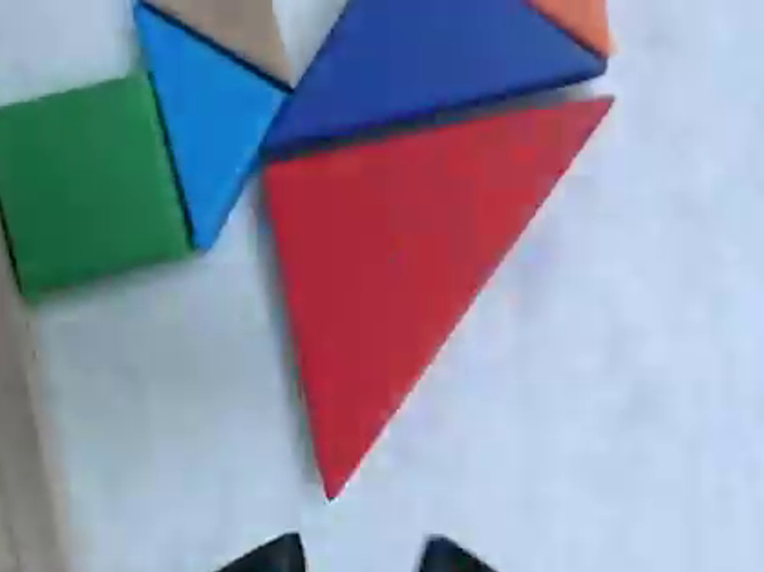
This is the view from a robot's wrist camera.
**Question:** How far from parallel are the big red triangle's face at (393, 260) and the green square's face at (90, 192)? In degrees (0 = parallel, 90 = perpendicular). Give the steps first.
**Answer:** Normal (right, down, forward): (0.01, 0.01, -1.00)
Other normal: (0.04, 0.07, -1.00)
Result: 4°

